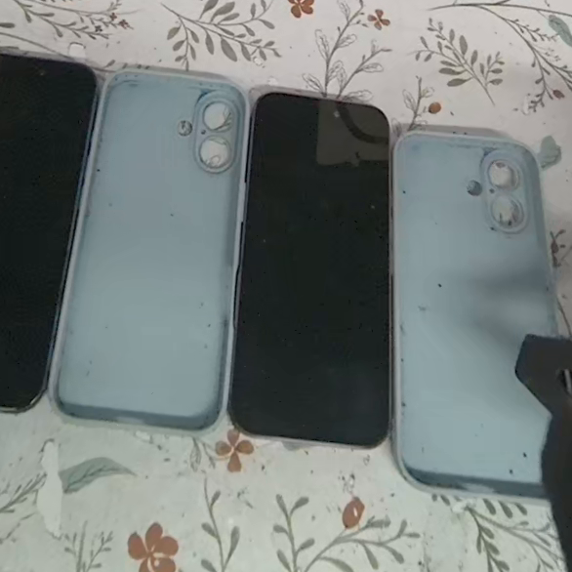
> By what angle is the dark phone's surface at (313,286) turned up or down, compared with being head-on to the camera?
Up by 7 degrees
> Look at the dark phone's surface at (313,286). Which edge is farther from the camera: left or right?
The right edge
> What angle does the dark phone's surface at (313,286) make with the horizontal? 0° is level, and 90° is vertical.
2 degrees
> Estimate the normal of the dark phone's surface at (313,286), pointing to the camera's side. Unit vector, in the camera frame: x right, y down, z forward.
x=0.20, y=-0.11, z=-0.97
